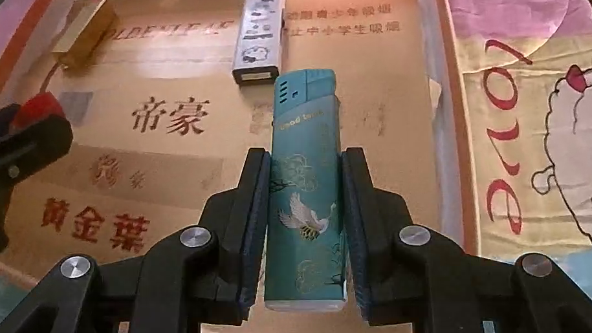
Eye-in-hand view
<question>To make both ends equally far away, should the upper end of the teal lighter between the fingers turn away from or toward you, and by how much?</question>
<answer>Turn it 28 deg toward me.</answer>
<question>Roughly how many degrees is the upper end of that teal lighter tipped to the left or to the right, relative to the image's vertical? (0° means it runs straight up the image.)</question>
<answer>1 deg to the right.</answer>
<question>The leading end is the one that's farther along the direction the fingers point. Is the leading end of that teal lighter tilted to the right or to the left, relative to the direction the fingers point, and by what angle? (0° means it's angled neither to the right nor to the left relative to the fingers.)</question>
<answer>1 deg to the right.</answer>
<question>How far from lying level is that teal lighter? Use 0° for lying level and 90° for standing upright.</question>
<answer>5 deg.</answer>
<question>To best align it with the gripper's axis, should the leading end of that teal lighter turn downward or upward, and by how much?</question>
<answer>Turn it 31 deg downward.</answer>
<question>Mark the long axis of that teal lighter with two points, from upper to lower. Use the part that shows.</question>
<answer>(307, 69) and (303, 311)</answer>
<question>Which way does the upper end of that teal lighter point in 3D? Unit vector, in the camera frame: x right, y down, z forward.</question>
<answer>x=0.03, y=-0.88, z=0.48</answer>
